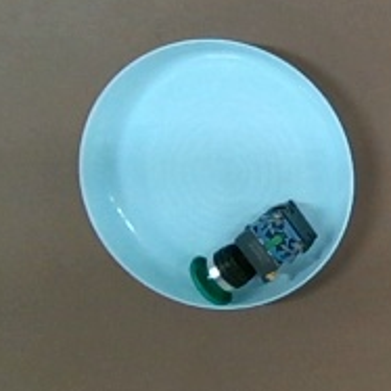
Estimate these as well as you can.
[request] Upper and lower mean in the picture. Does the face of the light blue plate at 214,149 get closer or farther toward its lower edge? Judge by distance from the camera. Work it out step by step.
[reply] Normal (right, down, forward): [-0.38, 0.22, -0.90]
Result: Farther
